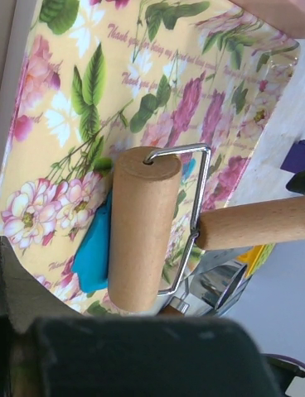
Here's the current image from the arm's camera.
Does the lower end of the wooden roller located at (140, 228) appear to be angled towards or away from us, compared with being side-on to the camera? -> Away
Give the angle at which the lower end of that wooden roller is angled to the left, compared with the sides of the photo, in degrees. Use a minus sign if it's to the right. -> 8
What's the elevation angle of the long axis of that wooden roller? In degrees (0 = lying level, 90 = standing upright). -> 2 deg
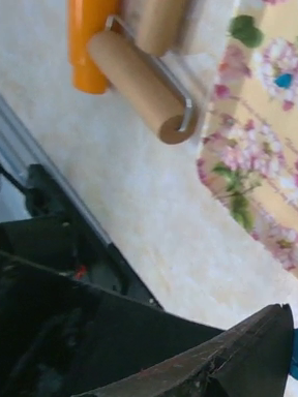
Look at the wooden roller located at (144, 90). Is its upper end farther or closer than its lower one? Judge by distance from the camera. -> Farther
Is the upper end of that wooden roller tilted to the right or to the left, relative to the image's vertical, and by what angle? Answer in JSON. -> {"direction": "left", "degrees": 39}
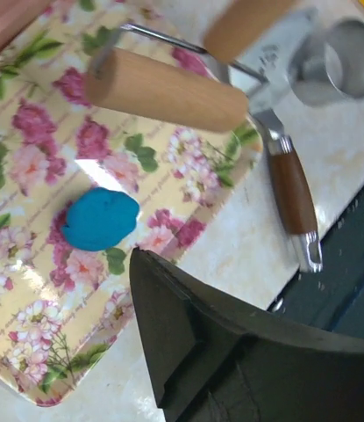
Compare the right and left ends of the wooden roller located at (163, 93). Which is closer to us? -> The left end
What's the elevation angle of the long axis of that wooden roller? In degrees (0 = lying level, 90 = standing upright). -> 11 deg
